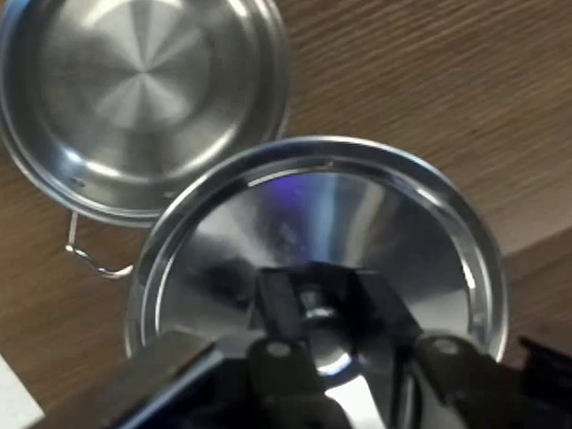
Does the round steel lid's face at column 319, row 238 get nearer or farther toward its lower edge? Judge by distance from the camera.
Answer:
Farther.
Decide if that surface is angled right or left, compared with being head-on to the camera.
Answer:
Right.
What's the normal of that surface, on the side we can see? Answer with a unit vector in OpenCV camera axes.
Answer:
x=0.13, y=0.18, z=-0.97
